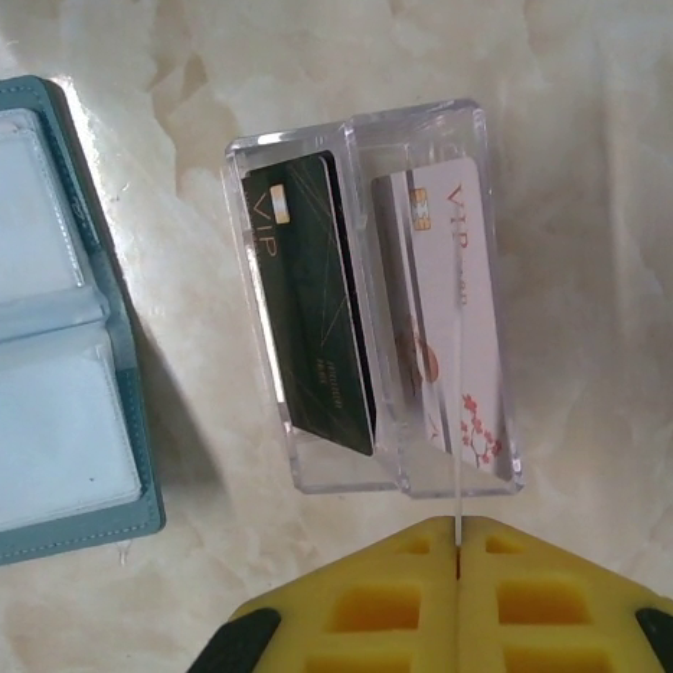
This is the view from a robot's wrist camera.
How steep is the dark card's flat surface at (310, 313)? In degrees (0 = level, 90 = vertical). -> 47 degrees
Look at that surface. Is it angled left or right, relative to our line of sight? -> left
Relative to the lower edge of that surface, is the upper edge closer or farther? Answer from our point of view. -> closer
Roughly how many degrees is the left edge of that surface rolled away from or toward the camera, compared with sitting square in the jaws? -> 44 degrees away
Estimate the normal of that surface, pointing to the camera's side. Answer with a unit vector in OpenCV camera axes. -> (-0.82, 0.25, -0.52)
